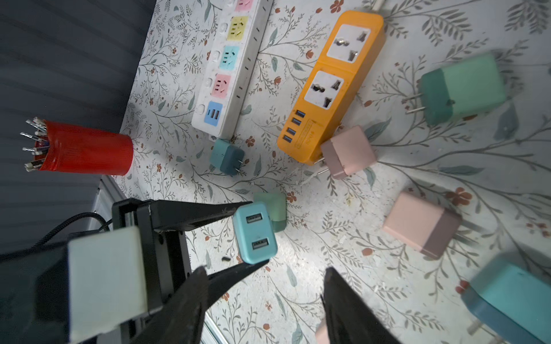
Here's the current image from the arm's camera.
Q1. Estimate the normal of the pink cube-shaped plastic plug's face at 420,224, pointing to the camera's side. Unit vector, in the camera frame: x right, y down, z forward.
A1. x=-0.54, y=-0.09, z=-0.84

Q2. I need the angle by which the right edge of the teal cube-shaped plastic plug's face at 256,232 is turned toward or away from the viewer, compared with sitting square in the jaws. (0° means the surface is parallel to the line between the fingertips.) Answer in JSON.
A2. {"direction": "away", "degrees": 13}

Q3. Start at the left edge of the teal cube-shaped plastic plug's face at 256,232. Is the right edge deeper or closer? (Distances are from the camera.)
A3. Deeper

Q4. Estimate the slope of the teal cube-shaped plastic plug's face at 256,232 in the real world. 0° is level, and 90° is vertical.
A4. 47°

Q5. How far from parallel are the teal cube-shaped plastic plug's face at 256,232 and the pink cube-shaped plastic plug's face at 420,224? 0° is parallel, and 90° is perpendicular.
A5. 50°

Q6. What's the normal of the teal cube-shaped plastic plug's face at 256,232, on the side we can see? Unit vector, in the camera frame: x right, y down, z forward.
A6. x=0.27, y=-0.31, z=-0.91

